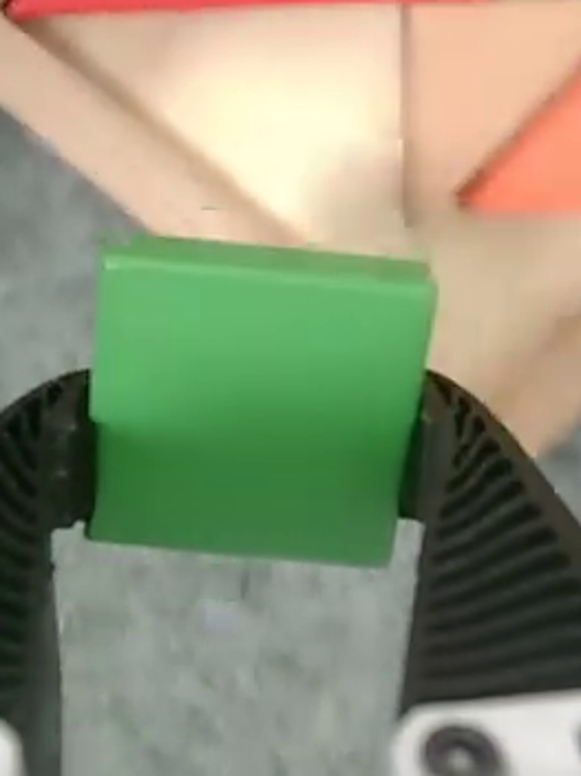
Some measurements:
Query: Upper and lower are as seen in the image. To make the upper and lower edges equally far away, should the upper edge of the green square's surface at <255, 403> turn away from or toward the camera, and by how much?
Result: Turn it 24° away from the camera.
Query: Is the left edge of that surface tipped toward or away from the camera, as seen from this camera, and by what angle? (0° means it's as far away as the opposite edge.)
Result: 3° away from the camera.
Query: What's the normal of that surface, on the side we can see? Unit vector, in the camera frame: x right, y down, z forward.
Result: [-0.01, 0.40, -0.92]
